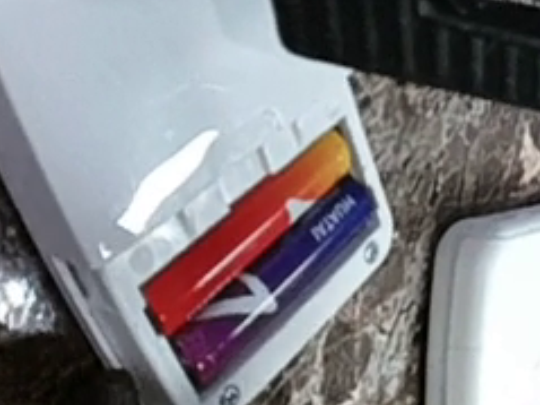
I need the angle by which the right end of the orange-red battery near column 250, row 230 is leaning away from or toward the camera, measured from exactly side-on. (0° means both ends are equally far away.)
Away by 32 degrees
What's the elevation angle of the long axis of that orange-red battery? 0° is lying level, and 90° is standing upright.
1 degree
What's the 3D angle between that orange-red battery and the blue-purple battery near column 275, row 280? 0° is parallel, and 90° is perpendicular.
2 degrees
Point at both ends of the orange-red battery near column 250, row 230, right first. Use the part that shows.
column 348, row 141 and column 151, row 317
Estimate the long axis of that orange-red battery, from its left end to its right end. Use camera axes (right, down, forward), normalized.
[0.62, -0.56, 0.55]
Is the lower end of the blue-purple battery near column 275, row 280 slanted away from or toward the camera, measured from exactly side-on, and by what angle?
Toward by 29 degrees
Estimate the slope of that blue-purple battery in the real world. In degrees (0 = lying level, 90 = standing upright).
0 degrees
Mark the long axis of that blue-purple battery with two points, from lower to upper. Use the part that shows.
column 183, row 371 and column 366, row 188
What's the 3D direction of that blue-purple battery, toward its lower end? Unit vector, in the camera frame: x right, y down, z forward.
[-0.62, 0.58, -0.52]
